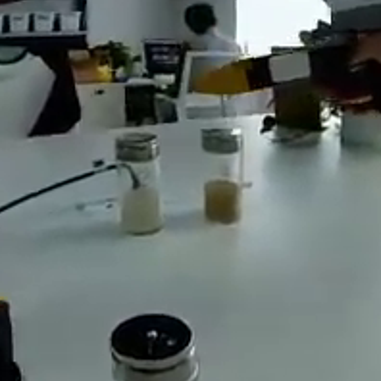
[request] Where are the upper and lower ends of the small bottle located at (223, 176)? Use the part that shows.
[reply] (224, 129) and (223, 222)
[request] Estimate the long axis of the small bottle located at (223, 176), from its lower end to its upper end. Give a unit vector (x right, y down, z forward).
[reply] [-0.01, -0.94, -0.34]
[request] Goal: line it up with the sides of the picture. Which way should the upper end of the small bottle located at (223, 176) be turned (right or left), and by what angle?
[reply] turn it left by 1°
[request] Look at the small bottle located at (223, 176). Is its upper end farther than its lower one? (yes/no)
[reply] no
